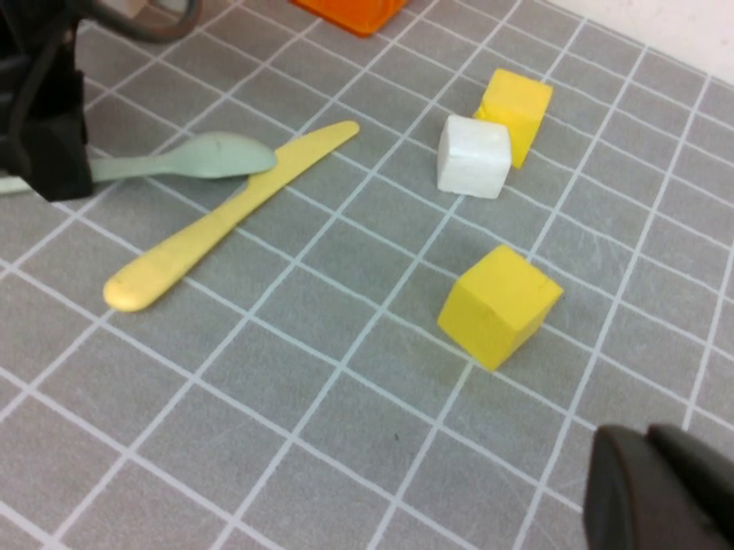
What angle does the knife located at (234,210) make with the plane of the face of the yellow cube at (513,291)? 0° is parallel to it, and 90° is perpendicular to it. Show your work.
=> Ends: right (351,115); left (112,308)
Axis, left to right (right, down, forward): [0.52, -0.58, 0.63]
Other normal: [0.16, -0.58, -0.80]
Result: 5 deg
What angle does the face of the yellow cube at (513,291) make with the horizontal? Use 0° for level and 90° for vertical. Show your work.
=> Normal (right, down, forward): [0.16, -0.58, -0.80]
Up: [0.18, -0.60, -0.78]
Result: 2 deg
